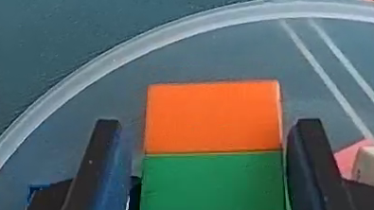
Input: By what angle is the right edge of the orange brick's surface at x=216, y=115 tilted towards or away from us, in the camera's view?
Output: towards by 8°
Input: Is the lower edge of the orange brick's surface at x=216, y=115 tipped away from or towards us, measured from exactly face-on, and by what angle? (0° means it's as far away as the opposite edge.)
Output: towards by 31°
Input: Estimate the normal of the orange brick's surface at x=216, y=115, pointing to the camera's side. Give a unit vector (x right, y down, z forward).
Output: (-0.15, -0.53, -0.83)
